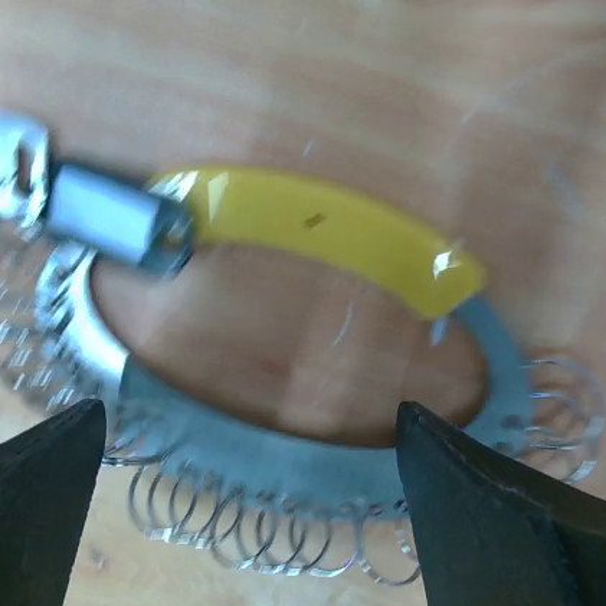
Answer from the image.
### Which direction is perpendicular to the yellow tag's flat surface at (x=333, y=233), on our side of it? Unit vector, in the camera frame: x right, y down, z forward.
(-0.12, 0.32, -0.94)

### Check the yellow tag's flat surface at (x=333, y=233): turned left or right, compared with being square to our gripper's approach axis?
Left

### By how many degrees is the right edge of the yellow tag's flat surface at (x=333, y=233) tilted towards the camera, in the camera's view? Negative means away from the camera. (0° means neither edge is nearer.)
4

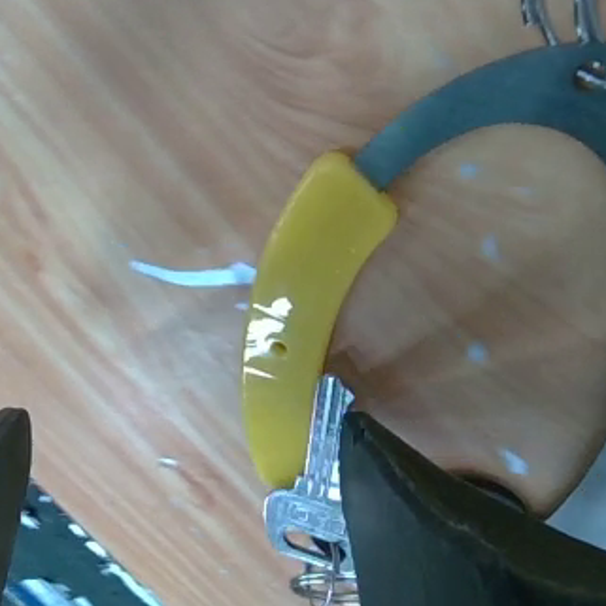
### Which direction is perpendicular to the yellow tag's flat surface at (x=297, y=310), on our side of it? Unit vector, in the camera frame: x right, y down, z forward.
(-0.33, 0.51, -0.79)

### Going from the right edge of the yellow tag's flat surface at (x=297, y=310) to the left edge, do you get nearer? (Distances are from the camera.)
No

